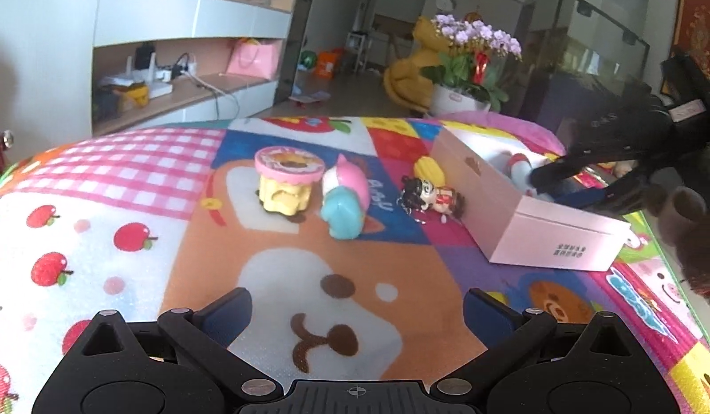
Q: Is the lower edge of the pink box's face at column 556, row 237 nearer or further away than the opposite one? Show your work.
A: Normal (right, down, forward): (0.11, 0.48, -0.87)
Result: Further away
